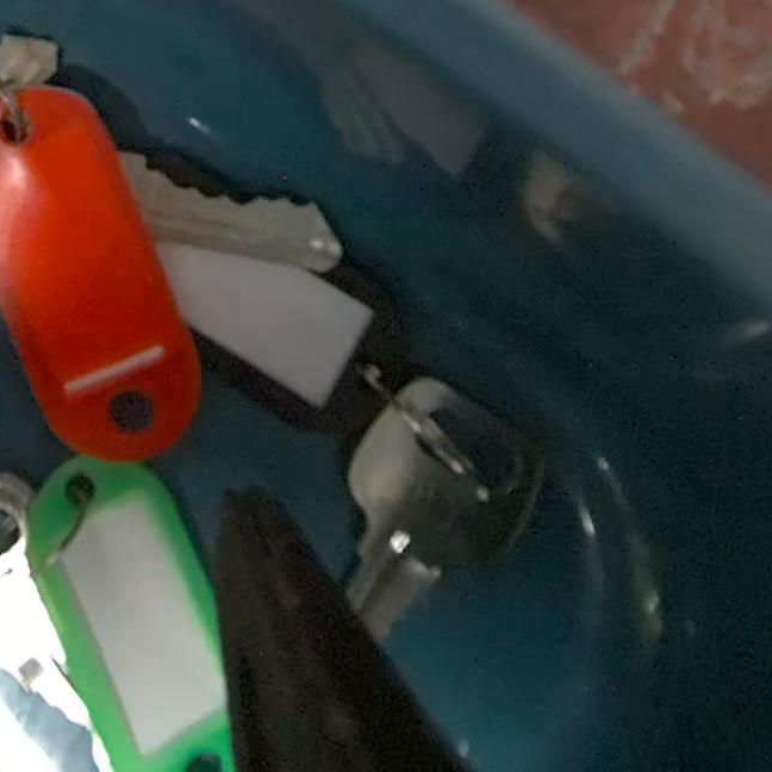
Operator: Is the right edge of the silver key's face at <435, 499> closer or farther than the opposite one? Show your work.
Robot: Normal (right, down, forward): (0.29, 0.36, -0.89)
Result: Farther.
